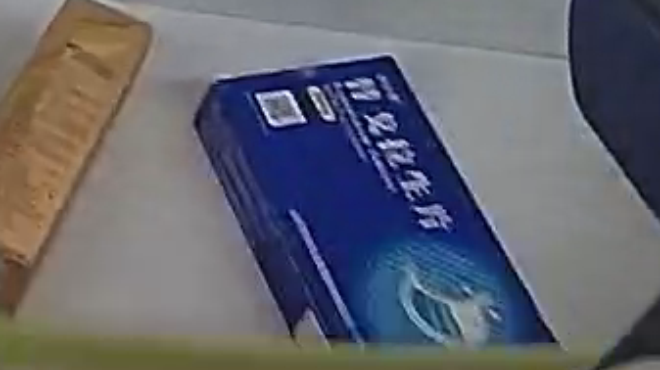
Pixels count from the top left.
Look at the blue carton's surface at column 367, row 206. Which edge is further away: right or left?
the right edge

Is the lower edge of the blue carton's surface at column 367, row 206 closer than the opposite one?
yes

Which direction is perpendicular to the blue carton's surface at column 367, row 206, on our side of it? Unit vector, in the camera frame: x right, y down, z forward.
(0.31, -0.56, -0.77)

